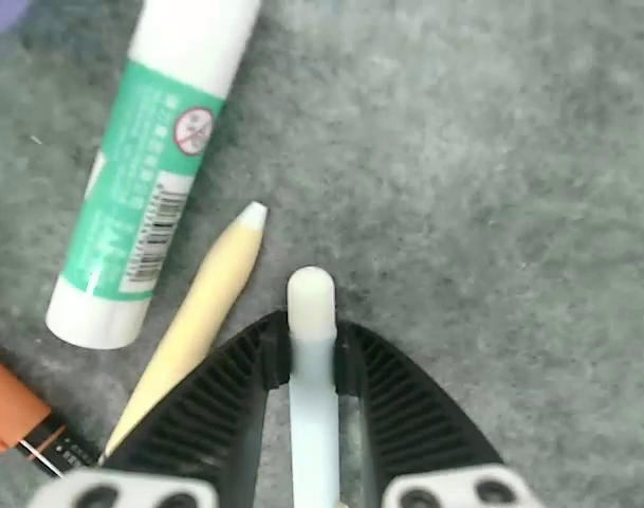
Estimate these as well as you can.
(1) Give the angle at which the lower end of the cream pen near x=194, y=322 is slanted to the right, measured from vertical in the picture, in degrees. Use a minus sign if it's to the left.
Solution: -31
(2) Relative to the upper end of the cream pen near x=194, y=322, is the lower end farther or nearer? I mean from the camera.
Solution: farther
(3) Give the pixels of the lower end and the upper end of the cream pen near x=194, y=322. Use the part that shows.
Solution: x=111, y=457 and x=265, y=206
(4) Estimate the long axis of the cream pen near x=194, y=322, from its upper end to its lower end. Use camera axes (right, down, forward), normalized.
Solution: x=-0.53, y=0.85, z=0.09
